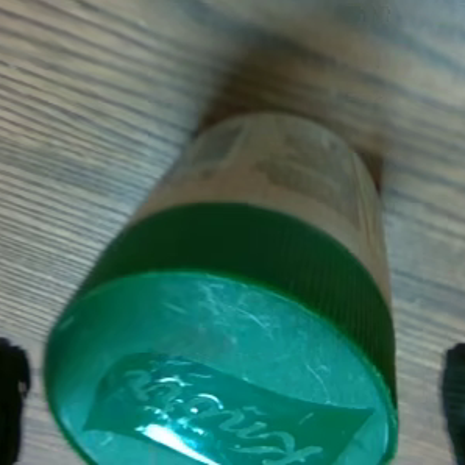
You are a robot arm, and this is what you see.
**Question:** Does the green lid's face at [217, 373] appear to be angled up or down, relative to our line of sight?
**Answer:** down

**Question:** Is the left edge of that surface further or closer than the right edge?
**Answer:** further

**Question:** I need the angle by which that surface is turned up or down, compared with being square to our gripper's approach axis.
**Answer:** up by 7 degrees

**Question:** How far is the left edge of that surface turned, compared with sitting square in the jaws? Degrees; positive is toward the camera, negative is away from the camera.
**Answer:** -6

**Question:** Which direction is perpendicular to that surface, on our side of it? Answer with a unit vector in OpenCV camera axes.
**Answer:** (-0.14, 0.39, -0.91)

